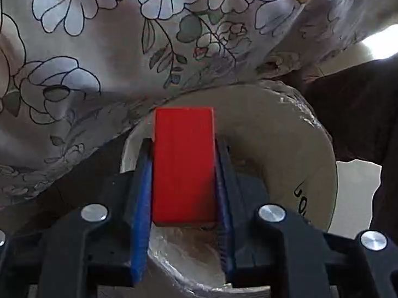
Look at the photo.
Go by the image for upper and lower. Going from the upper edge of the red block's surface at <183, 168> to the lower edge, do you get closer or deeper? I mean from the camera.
closer
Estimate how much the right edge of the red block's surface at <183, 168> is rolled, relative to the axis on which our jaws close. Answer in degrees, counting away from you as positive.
-1
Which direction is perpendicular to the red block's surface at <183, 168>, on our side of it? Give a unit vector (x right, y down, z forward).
x=0.03, y=-0.30, z=-0.95
